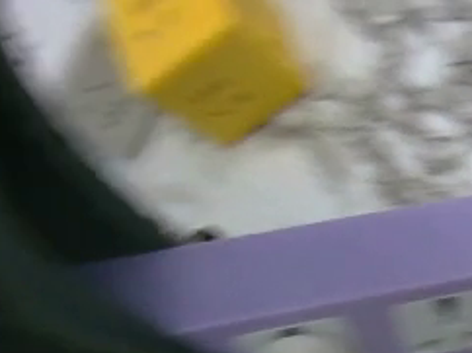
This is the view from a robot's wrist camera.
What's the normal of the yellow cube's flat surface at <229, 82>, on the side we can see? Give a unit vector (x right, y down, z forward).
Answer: x=0.26, y=0.74, z=-0.61
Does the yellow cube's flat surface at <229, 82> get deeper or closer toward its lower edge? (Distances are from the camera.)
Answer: deeper
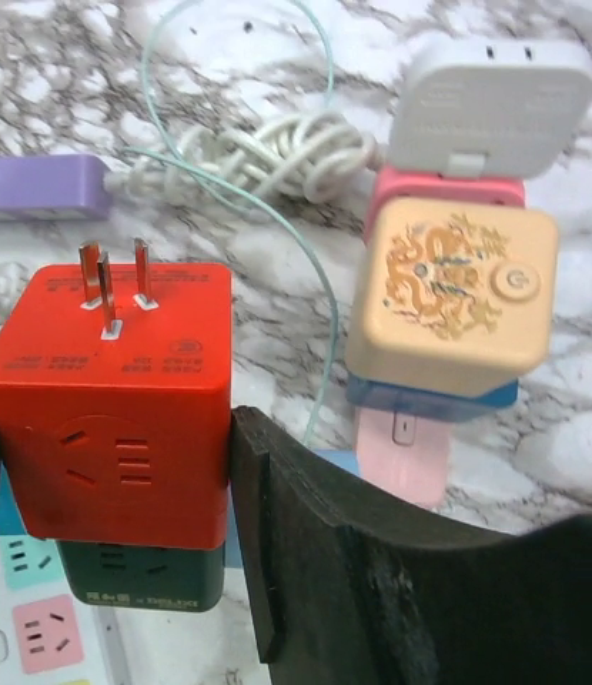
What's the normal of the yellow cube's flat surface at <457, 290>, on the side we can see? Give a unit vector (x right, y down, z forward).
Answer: x=0.02, y=-0.24, z=-0.97
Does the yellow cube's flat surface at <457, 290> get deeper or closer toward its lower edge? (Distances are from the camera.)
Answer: closer
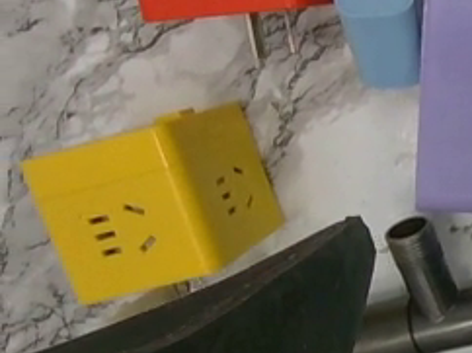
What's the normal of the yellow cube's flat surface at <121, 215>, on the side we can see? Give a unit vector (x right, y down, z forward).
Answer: x=-0.44, y=0.25, z=-0.86
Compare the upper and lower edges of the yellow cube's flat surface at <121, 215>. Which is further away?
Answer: lower
